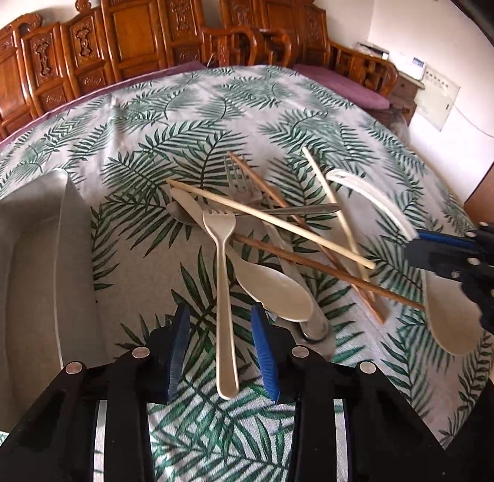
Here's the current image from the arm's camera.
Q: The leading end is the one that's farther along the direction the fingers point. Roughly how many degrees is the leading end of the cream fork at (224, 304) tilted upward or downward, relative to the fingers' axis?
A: 54° upward
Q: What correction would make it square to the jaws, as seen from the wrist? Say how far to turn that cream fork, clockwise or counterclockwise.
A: turn it 3° clockwise
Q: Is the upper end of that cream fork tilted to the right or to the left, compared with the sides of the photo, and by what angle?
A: 2° to the left
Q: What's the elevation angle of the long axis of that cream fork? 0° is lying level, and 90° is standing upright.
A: 10°
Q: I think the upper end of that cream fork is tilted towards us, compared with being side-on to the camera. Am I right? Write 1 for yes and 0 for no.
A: 0
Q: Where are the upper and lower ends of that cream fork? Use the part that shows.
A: (219, 208) and (228, 399)
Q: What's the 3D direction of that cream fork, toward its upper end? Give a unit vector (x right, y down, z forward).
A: [-0.08, -0.92, 0.39]
